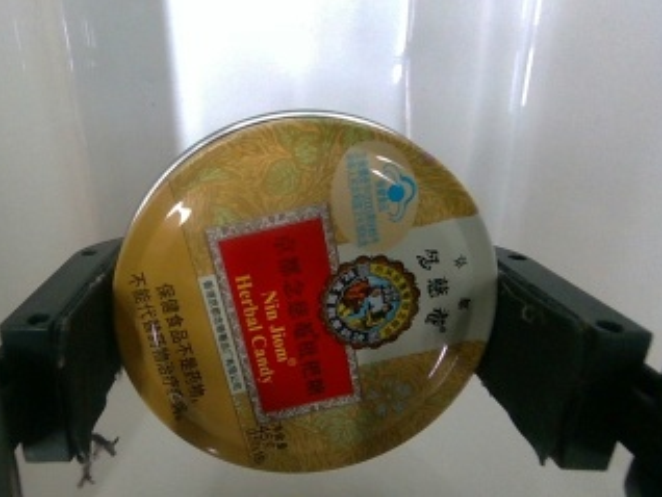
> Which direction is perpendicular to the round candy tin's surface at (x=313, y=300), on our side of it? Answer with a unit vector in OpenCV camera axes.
(0.20, 0.25, -0.95)
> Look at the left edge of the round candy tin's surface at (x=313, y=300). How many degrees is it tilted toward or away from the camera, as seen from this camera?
toward the camera by 10 degrees
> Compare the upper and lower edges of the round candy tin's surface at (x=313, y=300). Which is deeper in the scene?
the lower edge
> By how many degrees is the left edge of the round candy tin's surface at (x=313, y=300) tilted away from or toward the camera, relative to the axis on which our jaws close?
toward the camera by 1 degree
